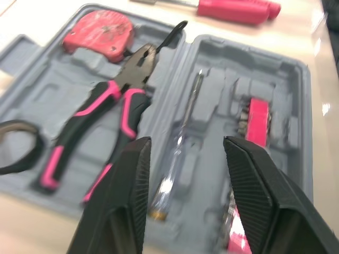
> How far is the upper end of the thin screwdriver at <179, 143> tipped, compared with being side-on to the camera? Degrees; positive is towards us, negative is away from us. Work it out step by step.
Ends: upper <201, 69>; lower <157, 220>
Axis, lower to upper (right, down, forward): x=0.28, y=-0.85, z=0.44
Result: -26
